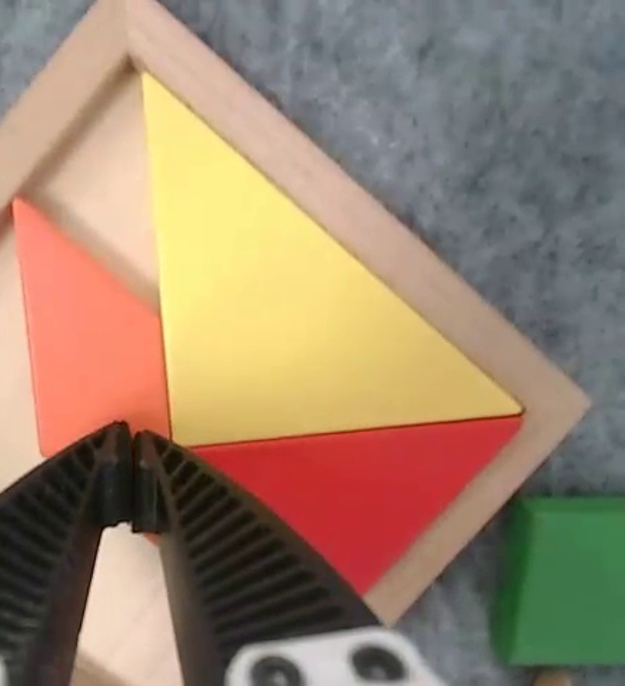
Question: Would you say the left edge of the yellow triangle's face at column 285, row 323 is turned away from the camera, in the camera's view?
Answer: No

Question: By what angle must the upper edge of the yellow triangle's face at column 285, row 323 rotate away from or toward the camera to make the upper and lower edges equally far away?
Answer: Turn it away from the camera by 5°

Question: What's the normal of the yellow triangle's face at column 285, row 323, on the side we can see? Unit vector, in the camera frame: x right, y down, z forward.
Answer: x=0.23, y=0.12, z=-0.97

